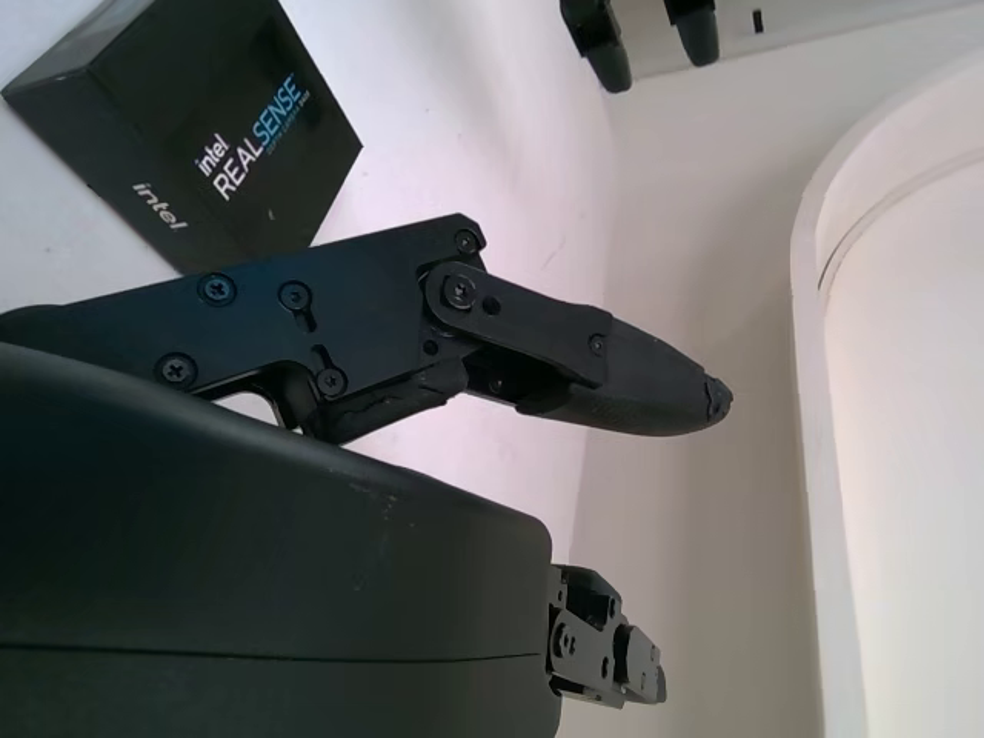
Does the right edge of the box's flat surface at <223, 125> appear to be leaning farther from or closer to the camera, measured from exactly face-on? Farther from the camera.
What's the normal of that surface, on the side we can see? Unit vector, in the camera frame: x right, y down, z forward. (0.90, 0.02, -0.44)
